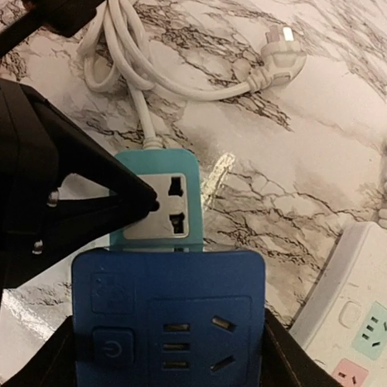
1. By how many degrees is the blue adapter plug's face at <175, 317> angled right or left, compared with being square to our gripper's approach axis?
1 degree left
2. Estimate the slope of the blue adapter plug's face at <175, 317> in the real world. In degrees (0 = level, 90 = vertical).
2 degrees
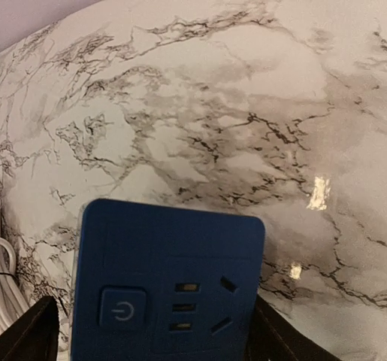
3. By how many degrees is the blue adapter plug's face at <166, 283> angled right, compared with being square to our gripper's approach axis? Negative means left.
12
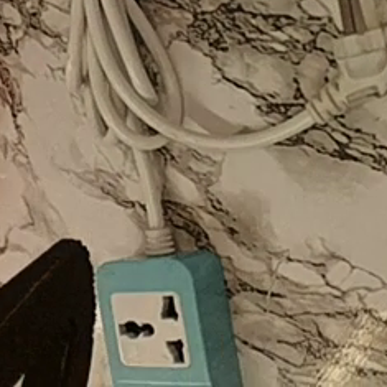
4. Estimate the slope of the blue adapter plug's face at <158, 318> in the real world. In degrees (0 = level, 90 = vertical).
0 degrees
